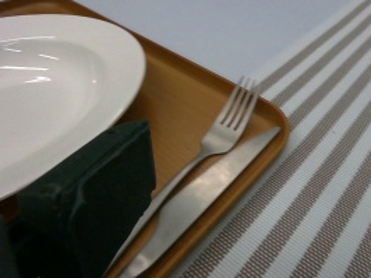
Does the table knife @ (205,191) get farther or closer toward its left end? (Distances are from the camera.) closer
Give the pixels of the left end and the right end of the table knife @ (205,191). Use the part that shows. (120,276) and (274,123)
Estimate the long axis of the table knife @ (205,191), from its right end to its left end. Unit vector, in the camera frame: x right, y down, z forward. (-0.71, 0.58, -0.39)
